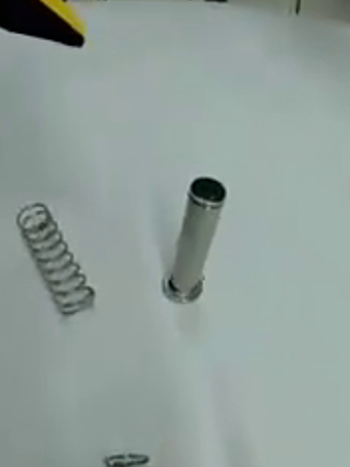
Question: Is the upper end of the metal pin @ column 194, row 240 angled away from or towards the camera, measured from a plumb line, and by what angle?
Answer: 1 degree towards

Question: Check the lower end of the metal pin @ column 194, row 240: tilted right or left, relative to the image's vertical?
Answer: Left

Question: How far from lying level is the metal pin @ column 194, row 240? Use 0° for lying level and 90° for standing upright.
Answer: 89 degrees

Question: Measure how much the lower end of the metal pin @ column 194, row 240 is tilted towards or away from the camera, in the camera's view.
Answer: 52 degrees away

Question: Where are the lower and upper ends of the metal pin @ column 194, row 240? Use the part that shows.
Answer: column 177, row 302 and column 210, row 178

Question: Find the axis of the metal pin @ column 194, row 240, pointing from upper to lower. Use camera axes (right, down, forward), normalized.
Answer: [-0.13, 0.63, 0.77]

